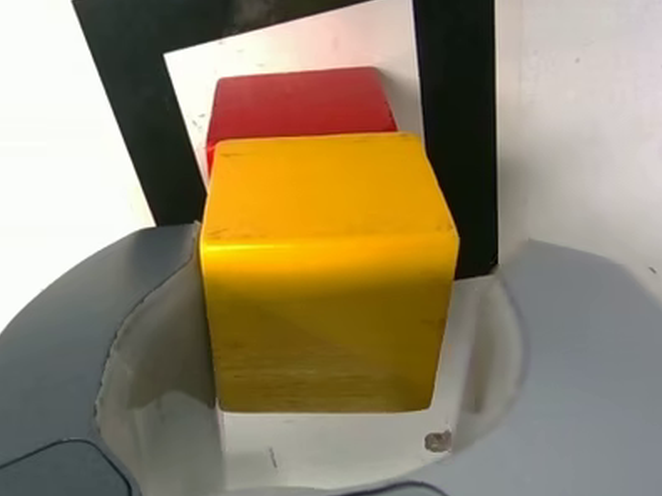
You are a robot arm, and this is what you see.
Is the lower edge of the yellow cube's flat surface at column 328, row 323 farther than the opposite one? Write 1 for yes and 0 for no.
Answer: 1
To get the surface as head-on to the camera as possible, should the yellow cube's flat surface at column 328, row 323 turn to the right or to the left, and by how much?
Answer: Turn it left by 4 degrees.
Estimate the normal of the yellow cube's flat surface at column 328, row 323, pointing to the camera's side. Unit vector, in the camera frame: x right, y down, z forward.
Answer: [0.07, 0.49, -0.87]
